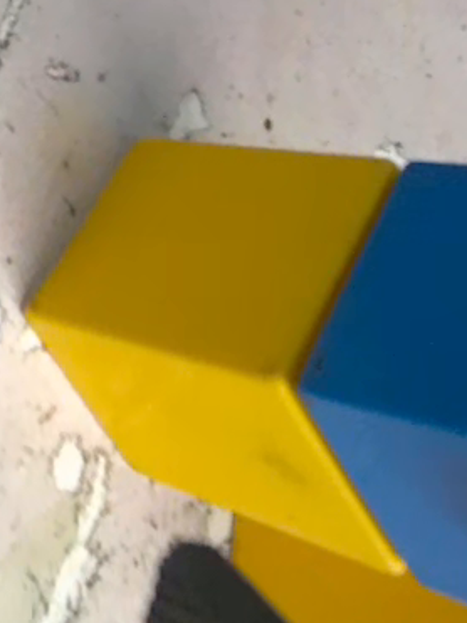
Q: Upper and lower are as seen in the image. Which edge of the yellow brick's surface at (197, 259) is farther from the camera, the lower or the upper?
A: The upper edge
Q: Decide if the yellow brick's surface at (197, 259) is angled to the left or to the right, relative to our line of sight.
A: To the left
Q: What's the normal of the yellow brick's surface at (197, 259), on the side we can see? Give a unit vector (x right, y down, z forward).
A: (-0.38, -0.58, -0.72)
